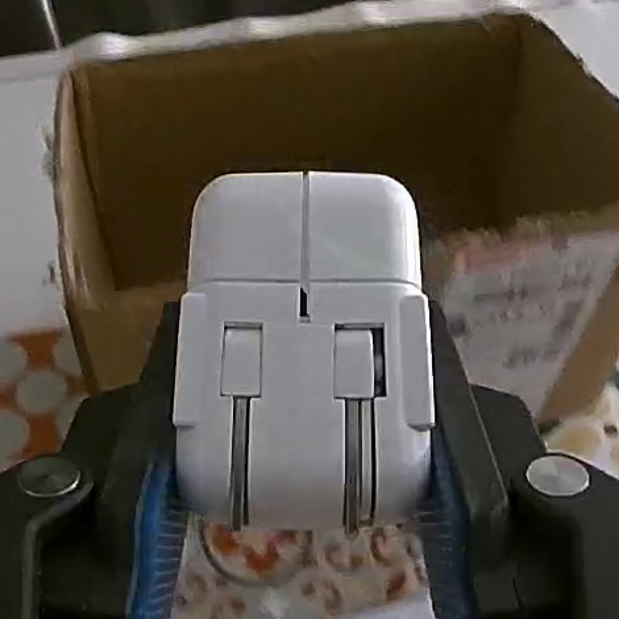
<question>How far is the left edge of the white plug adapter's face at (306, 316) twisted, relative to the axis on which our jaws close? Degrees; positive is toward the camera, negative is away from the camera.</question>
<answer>1</answer>
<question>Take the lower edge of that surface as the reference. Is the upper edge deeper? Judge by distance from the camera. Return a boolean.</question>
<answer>True</answer>
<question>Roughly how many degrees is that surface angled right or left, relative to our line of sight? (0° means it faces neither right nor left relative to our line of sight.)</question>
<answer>Right by 2 deg</answer>
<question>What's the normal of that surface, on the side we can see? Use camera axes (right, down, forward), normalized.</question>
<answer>(0.04, -0.29, -0.96)</answer>
